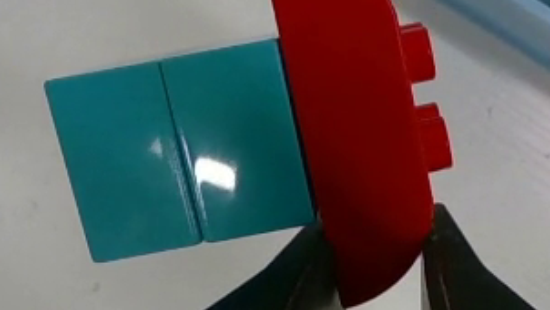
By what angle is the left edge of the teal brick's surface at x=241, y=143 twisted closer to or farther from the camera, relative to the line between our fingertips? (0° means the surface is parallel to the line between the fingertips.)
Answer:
closer to the camera by 4 degrees
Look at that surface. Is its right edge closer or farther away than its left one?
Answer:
closer
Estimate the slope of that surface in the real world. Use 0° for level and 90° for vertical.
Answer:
14 degrees
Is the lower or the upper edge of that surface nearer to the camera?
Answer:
the upper edge
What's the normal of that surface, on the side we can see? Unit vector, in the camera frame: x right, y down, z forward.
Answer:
[-0.12, 0.17, -0.98]
